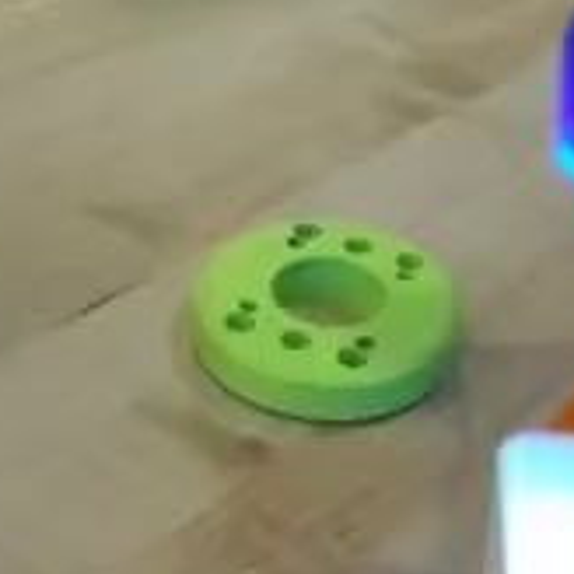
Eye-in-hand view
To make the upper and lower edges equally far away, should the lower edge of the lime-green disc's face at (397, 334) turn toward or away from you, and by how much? turn it away from me by 49 deg
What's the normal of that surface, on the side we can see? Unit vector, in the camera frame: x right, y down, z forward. (0.04, -0.78, -0.63)
